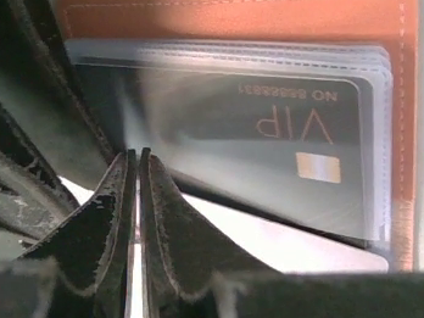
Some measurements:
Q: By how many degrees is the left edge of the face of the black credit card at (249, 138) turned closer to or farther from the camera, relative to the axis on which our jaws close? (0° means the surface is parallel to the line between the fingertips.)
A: 33 degrees farther
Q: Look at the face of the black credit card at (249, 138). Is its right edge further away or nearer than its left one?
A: nearer
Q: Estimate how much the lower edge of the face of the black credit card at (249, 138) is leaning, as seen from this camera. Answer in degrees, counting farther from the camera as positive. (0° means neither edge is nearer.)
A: 30
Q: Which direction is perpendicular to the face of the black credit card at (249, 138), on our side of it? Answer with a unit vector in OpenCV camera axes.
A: (-0.44, 0.48, -0.76)
